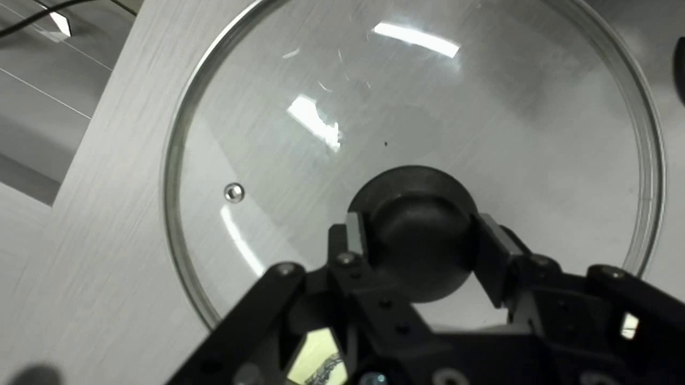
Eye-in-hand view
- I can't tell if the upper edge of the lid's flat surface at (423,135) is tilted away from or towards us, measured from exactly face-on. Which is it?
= Towards.
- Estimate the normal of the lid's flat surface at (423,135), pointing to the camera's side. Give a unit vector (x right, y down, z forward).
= [0.01, 0.46, -0.89]
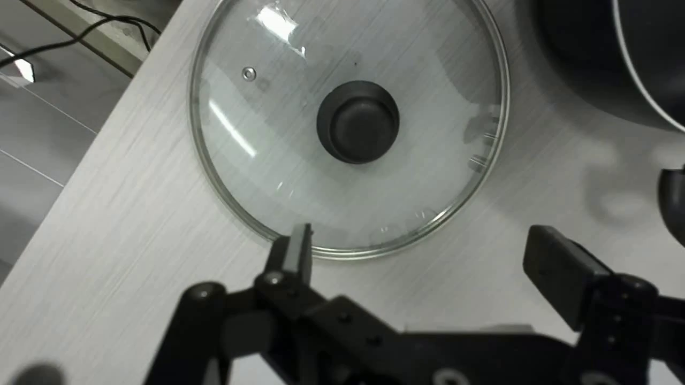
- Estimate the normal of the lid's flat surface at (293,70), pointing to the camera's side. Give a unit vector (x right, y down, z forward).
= [0.08, 0.36, -0.93]
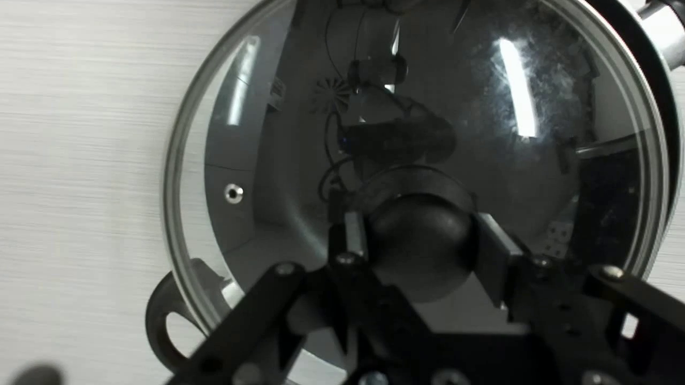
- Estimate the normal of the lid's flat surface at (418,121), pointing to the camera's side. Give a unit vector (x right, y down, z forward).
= [-0.06, 0.19, -0.98]
